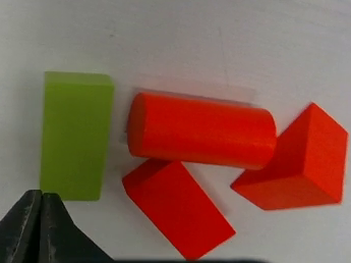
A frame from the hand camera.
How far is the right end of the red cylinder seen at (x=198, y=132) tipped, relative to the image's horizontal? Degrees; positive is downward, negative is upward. 8
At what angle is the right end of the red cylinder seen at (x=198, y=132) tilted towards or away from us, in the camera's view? 26° away from us
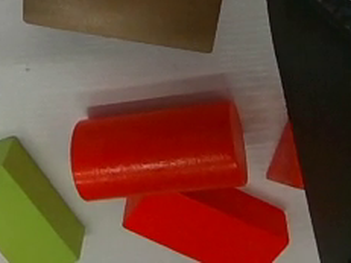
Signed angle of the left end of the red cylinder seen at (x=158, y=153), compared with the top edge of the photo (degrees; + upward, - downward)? -8
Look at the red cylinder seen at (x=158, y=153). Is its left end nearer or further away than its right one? further away
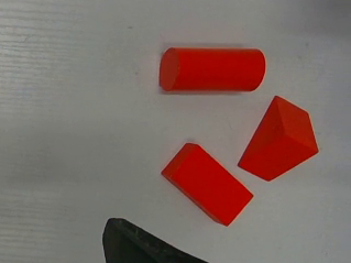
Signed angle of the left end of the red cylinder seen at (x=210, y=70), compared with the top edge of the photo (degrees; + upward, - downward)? -1
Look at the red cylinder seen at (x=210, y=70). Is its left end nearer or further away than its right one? nearer
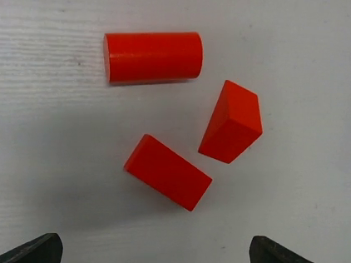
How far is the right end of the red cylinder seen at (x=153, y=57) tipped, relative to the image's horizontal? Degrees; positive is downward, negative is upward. -4
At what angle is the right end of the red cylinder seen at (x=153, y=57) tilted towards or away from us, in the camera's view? 15° away from us
